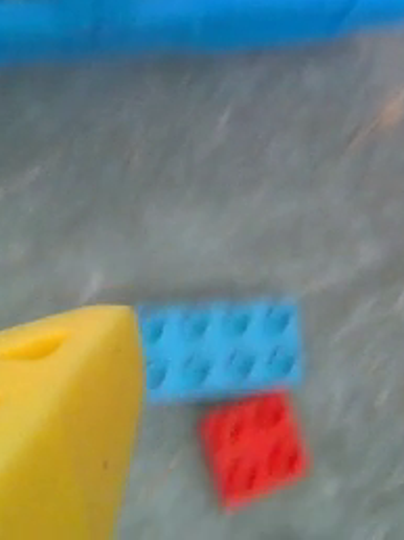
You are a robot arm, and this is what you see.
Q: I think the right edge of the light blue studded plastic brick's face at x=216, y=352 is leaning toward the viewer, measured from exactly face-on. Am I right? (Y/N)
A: N
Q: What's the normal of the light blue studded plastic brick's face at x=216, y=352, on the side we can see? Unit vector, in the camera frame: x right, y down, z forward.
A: [0.18, -0.18, -0.97]
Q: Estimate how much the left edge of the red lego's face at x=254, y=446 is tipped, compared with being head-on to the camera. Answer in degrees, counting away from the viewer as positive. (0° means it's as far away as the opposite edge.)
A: -15
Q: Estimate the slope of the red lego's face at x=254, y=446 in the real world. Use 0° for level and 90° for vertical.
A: 4°
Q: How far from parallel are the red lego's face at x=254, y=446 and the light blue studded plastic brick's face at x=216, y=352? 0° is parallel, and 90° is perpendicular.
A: 2°
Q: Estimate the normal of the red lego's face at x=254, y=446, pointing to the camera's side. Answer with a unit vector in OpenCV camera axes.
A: [0.19, -0.15, -0.97]
